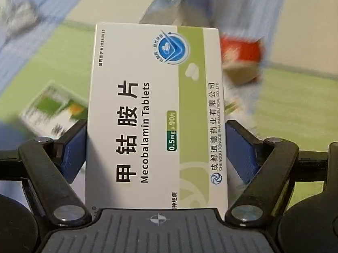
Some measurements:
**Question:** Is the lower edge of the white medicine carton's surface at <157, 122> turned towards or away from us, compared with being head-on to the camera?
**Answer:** Towards.

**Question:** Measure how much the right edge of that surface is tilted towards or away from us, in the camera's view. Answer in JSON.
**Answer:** {"direction": "away", "degrees": 3}

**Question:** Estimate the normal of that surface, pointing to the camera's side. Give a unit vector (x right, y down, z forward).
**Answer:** (0.09, -0.15, -0.98)

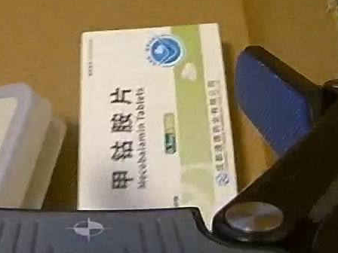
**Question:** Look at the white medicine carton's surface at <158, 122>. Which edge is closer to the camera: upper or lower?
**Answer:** The lower edge.

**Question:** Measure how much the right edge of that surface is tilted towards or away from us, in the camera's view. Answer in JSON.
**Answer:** {"direction": "none", "degrees": 0}

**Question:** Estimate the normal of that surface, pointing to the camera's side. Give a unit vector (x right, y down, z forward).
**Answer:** (0.01, -0.34, -0.94)

